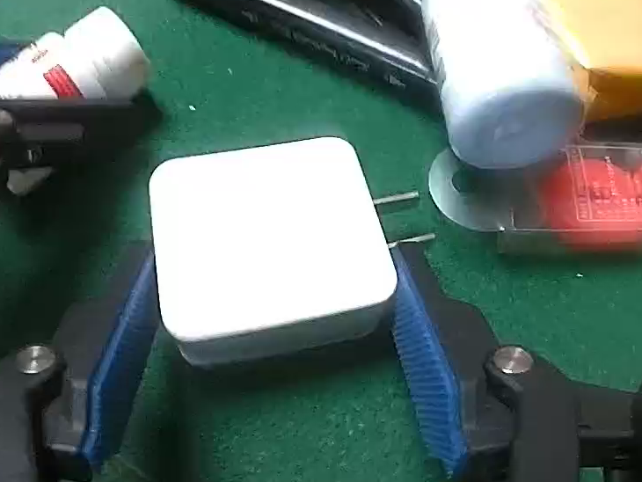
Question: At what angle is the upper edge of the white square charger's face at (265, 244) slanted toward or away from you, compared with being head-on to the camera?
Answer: away by 29 degrees

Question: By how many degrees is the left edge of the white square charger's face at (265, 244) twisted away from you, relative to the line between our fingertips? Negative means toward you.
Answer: 1

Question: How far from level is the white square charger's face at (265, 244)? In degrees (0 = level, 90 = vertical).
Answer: 8 degrees

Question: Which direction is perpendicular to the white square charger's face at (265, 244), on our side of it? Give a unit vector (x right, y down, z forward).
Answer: x=0.07, y=-0.48, z=-0.87

